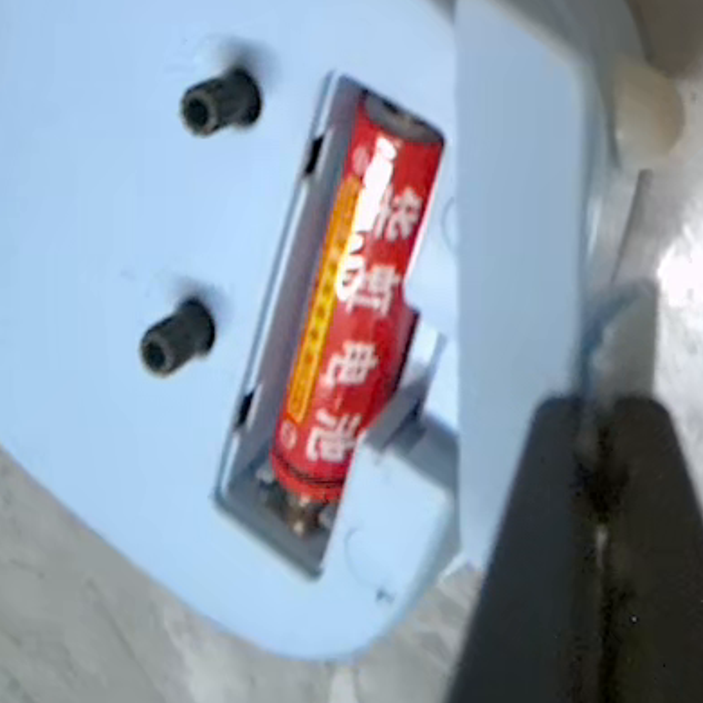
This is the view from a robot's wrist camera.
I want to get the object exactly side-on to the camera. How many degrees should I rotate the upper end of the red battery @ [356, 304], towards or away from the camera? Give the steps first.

Ends: upper [405, 104]; lower [299, 530]
Axis, lower to upper (right, down, forward): (0.20, -0.82, -0.54)
Result: Turn it away from the camera by 32 degrees.

